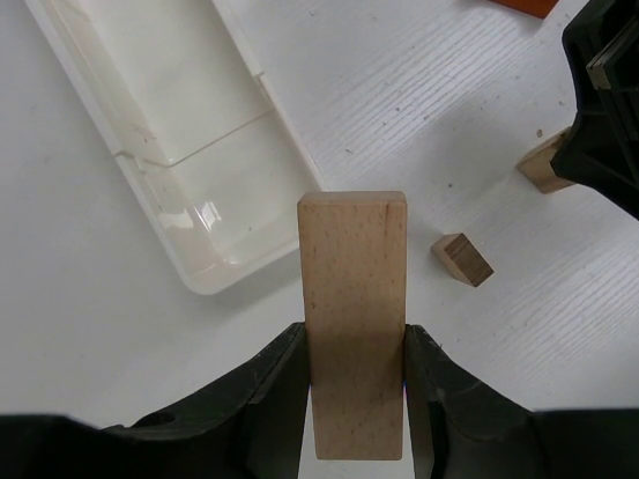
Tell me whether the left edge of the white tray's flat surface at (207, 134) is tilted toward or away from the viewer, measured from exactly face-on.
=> Away.
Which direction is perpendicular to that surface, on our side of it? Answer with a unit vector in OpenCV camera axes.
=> (-0.09, -0.01, -1.00)
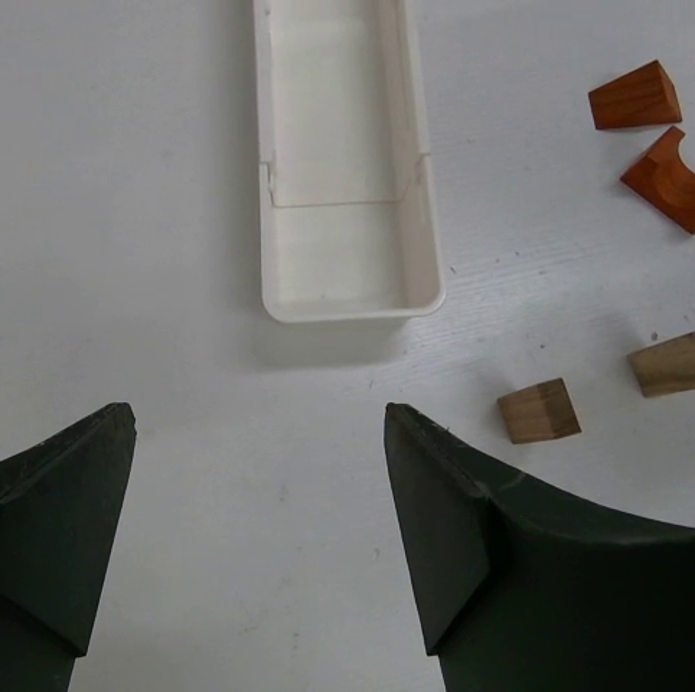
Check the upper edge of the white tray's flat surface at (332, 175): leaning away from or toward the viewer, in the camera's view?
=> Away.
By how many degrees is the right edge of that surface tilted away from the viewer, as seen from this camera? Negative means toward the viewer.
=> 4
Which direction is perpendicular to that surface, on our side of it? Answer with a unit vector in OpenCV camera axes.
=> (0.10, -0.20, -0.97)
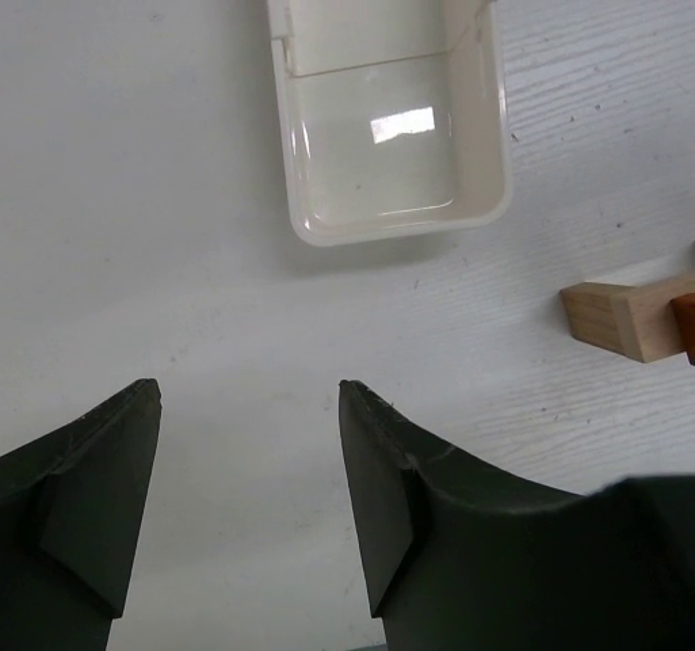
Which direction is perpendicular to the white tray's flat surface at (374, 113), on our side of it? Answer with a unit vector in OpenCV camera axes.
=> (0.04, 0.14, -0.99)
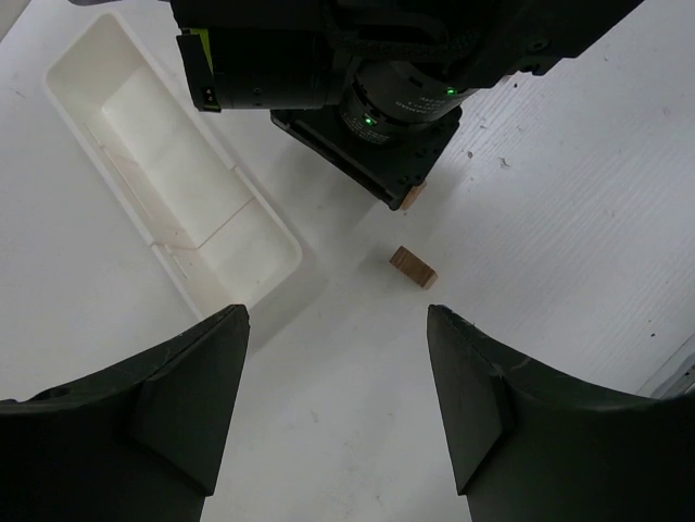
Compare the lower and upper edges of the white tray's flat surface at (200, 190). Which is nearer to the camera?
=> Lower.
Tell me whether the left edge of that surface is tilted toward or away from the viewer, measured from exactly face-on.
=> Away.
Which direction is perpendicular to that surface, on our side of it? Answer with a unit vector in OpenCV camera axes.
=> (-0.21, -0.10, -0.97)
